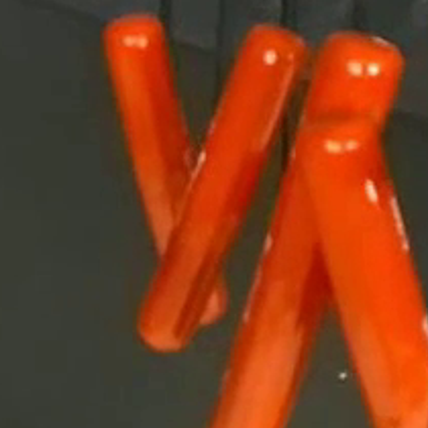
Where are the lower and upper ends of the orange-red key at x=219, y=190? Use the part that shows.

x=157, y=349 and x=282, y=29

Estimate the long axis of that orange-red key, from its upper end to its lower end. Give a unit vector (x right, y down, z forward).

[-0.32, 0.82, 0.47]

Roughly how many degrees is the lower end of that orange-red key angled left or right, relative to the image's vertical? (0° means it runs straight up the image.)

Left by 21 degrees

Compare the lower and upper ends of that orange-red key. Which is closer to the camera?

Upper

